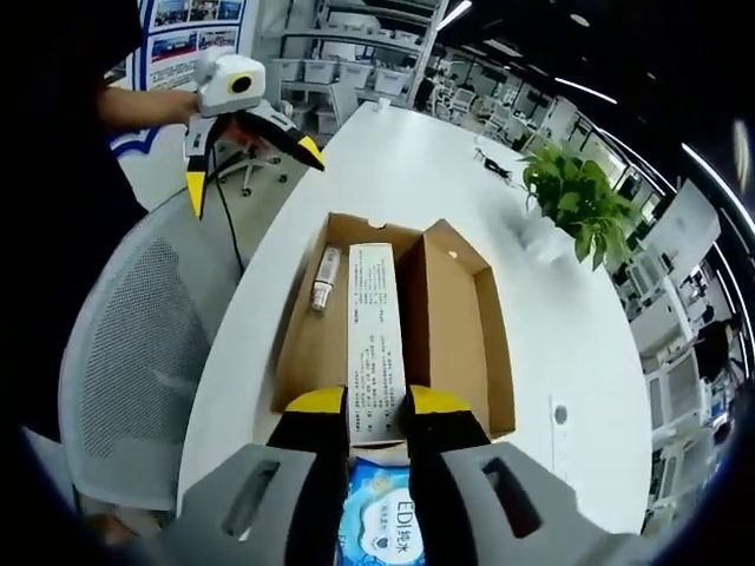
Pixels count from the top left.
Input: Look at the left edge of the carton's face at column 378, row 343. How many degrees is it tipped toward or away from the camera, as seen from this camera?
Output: 3 degrees toward.
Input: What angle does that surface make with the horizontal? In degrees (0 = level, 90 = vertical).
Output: 10 degrees.
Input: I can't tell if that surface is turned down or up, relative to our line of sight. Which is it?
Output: Up.
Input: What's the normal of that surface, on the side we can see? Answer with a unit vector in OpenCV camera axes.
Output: (0.05, -0.56, -0.82)
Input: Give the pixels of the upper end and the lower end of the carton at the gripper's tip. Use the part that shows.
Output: column 372, row 243 and column 377, row 447
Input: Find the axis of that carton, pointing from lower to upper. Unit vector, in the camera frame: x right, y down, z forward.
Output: (-0.02, -0.82, 0.57)
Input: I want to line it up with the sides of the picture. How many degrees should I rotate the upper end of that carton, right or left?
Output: Turn it 1 degree right.
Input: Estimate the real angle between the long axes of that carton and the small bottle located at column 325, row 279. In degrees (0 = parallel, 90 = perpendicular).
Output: 10 degrees.
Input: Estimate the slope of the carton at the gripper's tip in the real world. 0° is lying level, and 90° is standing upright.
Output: 2 degrees.
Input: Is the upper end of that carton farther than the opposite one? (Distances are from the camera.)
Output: Yes.
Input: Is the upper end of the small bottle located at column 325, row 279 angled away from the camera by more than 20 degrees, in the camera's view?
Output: Yes.
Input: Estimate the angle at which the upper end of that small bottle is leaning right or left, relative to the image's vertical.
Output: 17 degrees right.
